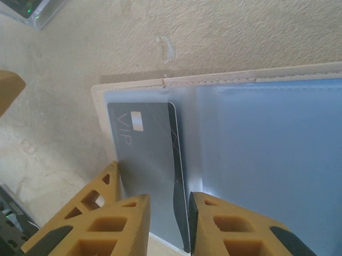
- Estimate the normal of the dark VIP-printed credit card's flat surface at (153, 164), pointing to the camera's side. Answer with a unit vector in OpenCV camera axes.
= (-0.59, 0.26, -0.76)
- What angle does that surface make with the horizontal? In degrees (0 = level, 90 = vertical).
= 1°.
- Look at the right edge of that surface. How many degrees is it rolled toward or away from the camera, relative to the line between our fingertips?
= 36° toward.
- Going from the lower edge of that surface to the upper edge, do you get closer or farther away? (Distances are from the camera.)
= Closer.
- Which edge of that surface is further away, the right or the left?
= Left.
